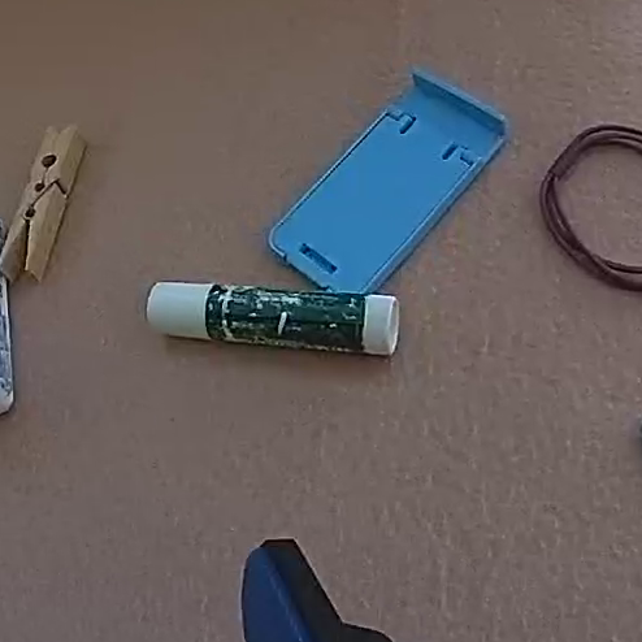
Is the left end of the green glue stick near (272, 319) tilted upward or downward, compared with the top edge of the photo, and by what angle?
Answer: 7° up.
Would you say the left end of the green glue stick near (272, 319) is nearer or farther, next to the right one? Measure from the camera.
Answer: Farther.
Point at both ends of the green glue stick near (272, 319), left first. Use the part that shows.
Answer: (145, 305) and (398, 333)
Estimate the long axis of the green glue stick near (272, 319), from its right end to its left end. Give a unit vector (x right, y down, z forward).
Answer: [-0.96, -0.11, 0.24]
